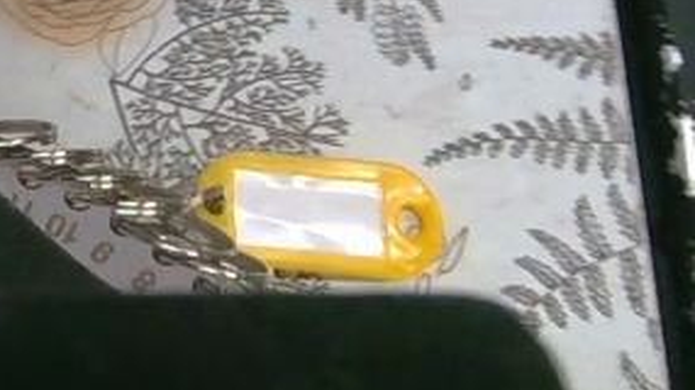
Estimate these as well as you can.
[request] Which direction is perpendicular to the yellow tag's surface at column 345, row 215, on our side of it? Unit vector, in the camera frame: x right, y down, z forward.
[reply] [0.30, -0.07, -0.95]
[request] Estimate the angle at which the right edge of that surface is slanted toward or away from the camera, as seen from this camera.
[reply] away from the camera by 17 degrees
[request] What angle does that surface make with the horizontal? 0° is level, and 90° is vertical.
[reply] 7 degrees
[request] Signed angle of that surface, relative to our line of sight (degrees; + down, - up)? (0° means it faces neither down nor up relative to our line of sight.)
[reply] -3
